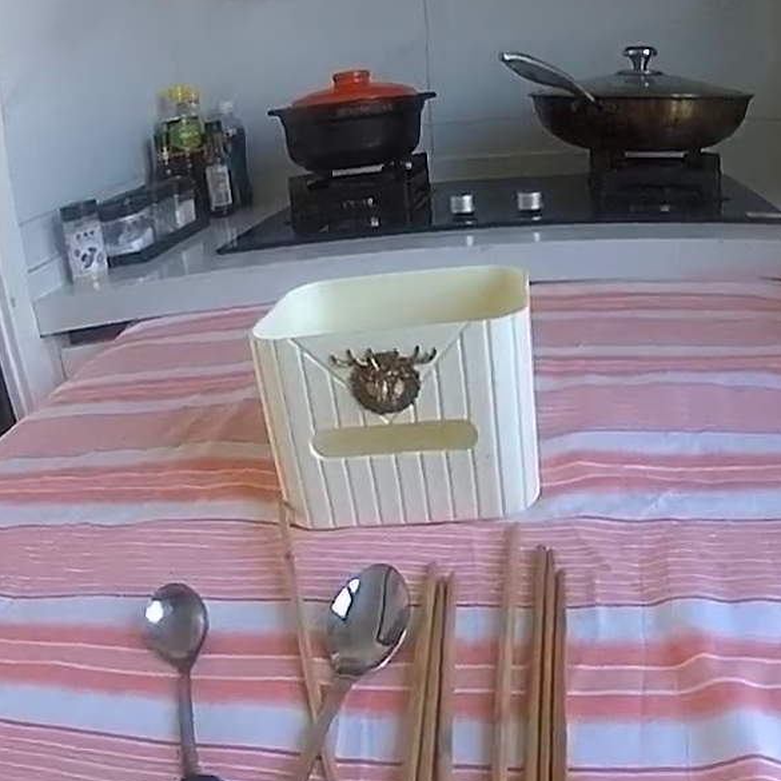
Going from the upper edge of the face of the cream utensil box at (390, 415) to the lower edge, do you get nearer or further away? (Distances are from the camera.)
further away
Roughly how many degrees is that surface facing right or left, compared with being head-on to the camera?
9 degrees left
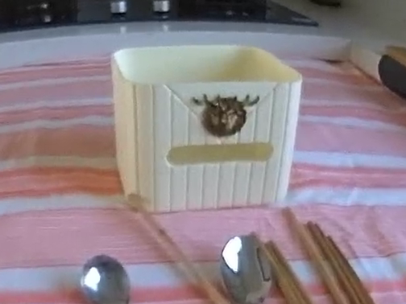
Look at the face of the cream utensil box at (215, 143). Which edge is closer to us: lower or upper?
upper
